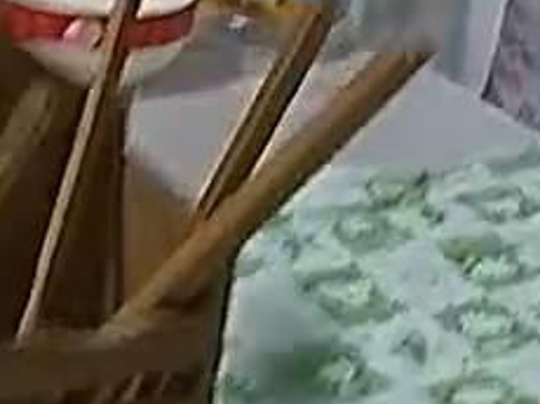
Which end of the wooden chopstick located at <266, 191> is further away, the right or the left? left
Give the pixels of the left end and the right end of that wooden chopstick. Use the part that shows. <111, 340> and <419, 43>
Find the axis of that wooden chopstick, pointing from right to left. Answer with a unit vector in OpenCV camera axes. (-0.65, 0.62, 0.44)
